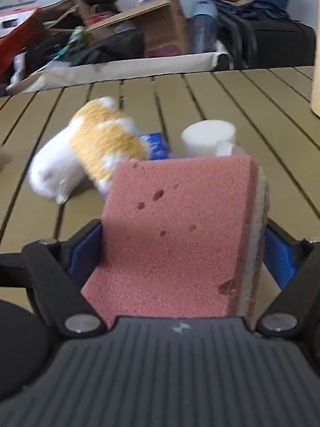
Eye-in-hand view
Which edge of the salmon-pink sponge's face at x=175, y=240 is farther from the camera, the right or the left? the left edge
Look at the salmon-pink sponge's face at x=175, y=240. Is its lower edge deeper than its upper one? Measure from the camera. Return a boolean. false
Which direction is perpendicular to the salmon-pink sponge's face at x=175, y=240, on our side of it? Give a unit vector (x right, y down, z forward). (-0.41, -0.32, -0.86)
